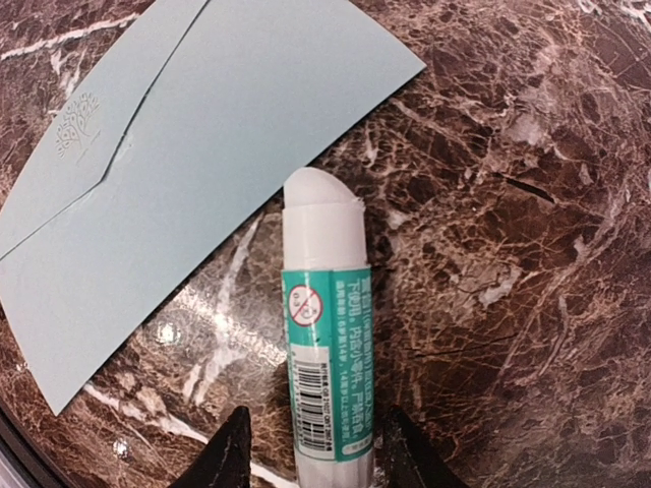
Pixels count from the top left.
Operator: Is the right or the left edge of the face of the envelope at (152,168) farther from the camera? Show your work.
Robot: Normal (right, down, forward): [-0.17, -0.01, -0.98]
Result: The left edge.
